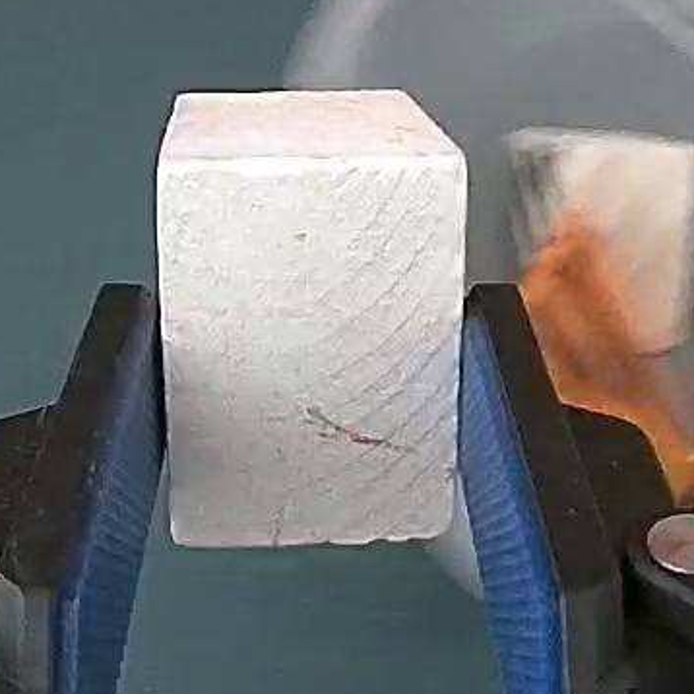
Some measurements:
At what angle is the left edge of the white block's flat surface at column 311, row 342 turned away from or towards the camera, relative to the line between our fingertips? Towards by 3°.
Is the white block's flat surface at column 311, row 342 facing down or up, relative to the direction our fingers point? Up.
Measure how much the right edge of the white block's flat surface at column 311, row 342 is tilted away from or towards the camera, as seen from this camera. Away by 4°.
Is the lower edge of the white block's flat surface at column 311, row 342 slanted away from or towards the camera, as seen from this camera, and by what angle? Away by 22°.
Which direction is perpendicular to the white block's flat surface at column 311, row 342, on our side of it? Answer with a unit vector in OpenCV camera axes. x=0.09, y=0.38, z=-0.92
